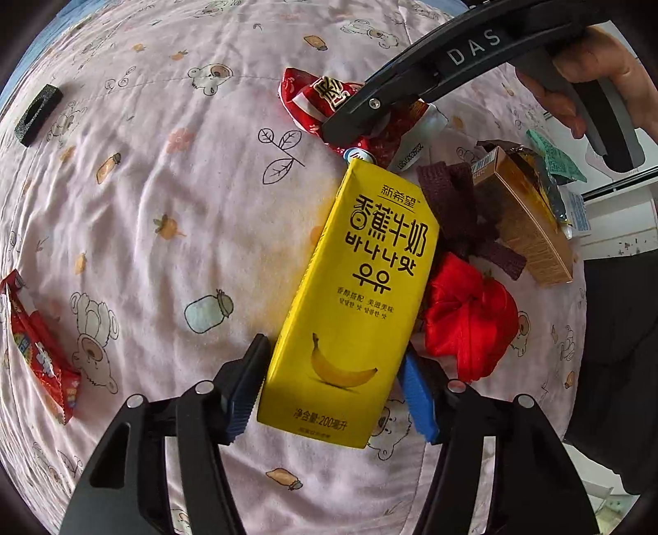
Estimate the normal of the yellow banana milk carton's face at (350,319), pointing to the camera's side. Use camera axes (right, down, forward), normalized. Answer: [0.14, -0.20, -0.97]
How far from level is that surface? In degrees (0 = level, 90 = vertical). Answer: 5 deg
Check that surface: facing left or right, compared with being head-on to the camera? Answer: right
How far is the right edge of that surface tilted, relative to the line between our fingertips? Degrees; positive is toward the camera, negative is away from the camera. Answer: -7
